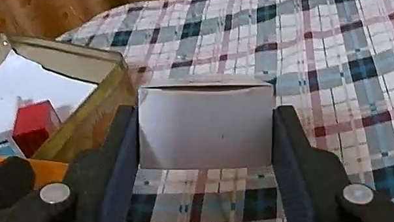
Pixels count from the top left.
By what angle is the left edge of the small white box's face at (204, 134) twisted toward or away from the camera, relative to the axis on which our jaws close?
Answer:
3 deg away
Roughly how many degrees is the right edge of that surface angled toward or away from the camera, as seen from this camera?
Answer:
3 deg toward
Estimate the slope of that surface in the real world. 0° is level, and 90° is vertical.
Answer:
71 deg
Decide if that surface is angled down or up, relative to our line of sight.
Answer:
down
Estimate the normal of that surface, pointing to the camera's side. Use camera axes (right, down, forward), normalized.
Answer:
(-0.06, 0.40, -0.91)
